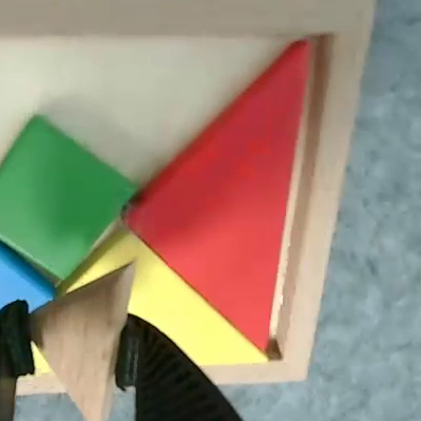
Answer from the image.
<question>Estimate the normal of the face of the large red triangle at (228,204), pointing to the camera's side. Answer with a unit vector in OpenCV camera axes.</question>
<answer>[0.31, 0.31, -0.90]</answer>
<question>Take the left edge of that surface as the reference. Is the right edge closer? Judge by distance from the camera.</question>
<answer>No</answer>
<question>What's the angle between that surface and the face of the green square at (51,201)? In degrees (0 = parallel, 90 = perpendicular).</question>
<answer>1 degree</answer>
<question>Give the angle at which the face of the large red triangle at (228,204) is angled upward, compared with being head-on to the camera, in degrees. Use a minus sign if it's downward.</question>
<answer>-19</answer>
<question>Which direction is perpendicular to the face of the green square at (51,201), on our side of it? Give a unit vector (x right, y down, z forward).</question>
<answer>[0.31, 0.32, -0.89]</answer>
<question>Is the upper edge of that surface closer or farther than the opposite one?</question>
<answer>Closer</answer>
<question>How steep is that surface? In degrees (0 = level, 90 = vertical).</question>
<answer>0 degrees</answer>
